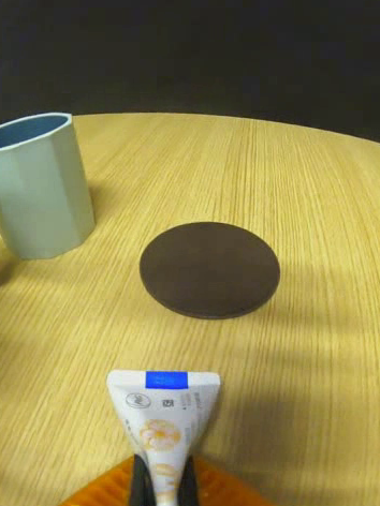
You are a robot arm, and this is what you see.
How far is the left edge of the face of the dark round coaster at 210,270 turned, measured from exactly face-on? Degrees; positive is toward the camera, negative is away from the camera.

4

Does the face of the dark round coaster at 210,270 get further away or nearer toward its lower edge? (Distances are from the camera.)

nearer

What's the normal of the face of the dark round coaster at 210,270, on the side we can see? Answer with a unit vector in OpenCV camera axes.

(0.00, -0.70, -0.71)

